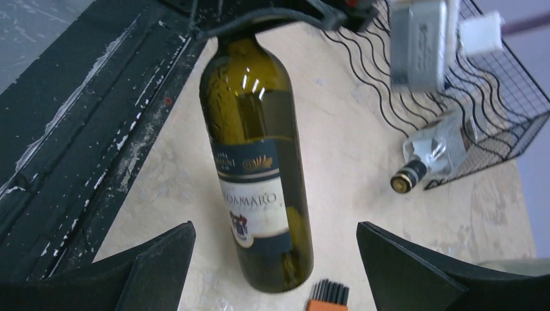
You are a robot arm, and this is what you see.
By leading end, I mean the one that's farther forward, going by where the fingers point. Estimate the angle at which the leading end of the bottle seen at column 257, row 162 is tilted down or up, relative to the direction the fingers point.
up by 61°
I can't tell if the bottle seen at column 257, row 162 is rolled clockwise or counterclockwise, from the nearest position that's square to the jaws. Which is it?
counterclockwise
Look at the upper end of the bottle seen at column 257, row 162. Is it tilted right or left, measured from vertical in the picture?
left
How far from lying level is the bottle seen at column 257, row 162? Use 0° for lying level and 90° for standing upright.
28°
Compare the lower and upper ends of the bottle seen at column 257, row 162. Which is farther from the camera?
the lower end
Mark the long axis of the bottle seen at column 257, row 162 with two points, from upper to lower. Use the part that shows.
column 233, row 33 and column 282, row 291
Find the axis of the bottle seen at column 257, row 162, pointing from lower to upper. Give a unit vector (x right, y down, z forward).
(-0.17, -0.96, -0.21)
